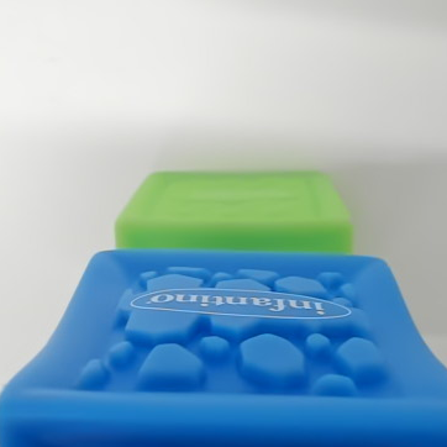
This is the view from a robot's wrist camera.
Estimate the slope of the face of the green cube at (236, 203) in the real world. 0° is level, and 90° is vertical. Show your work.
Normal (right, down, forward): x=0.00, y=-0.95, z=-0.30
Up: x=-0.04, y=0.26, z=-0.97
Result: 87°.
